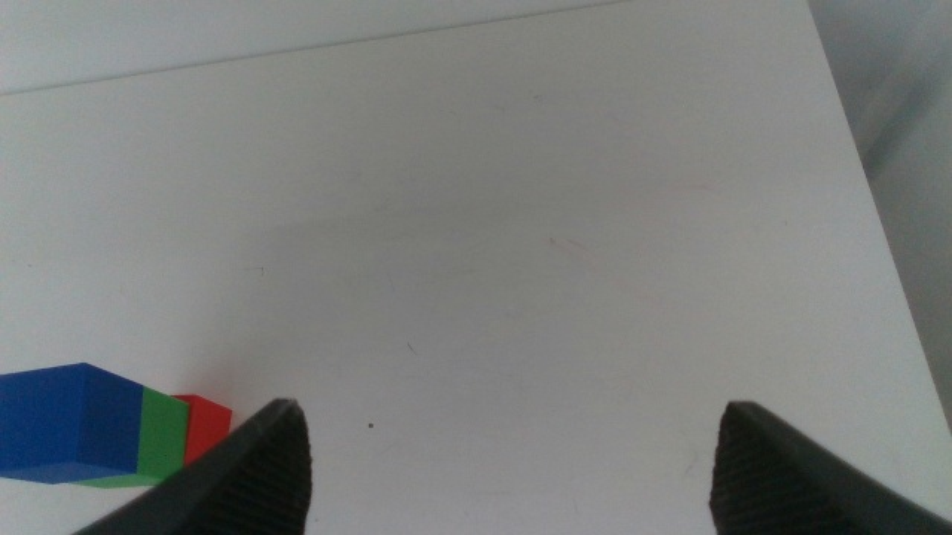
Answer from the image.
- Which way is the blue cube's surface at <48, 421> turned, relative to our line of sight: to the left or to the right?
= To the left.
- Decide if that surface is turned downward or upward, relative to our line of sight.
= Upward.
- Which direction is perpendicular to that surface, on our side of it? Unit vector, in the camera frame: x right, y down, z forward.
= (-0.12, -0.35, -0.93)
